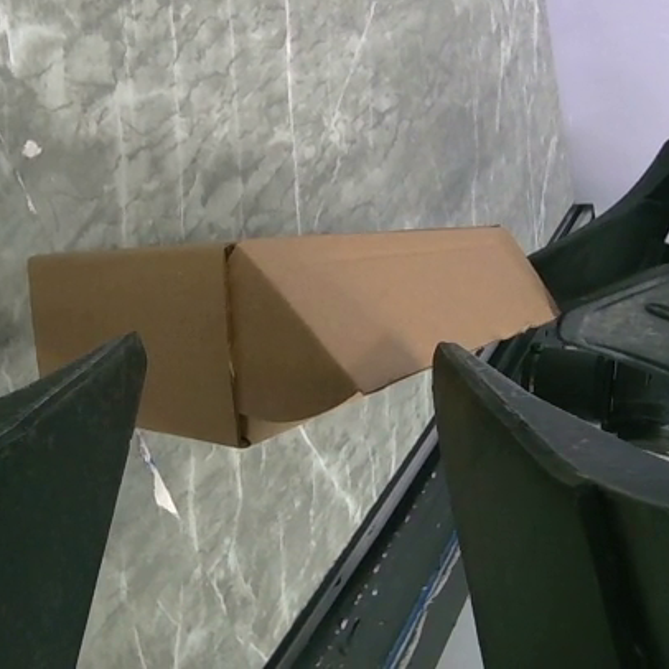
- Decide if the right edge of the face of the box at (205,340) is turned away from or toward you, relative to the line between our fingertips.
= toward
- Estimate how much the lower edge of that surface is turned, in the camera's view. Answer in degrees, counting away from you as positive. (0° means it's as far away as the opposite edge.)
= 12
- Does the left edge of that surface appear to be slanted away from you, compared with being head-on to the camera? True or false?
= true
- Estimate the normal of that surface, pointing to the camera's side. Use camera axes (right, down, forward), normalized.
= [-0.55, 0.15, -0.82]
